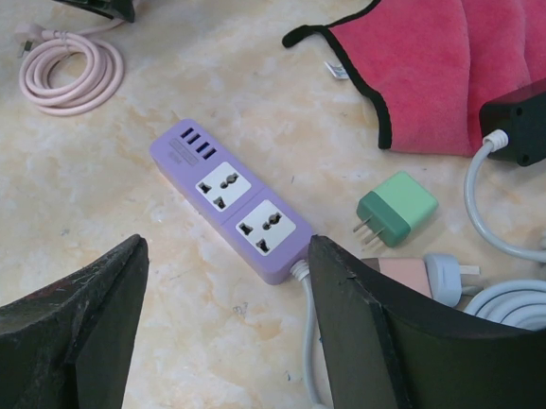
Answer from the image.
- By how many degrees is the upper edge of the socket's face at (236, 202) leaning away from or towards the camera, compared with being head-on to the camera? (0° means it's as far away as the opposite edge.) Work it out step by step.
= Normal (right, down, forward): x=-0.07, y=-0.42, z=-0.90
Result: Away by 25 degrees
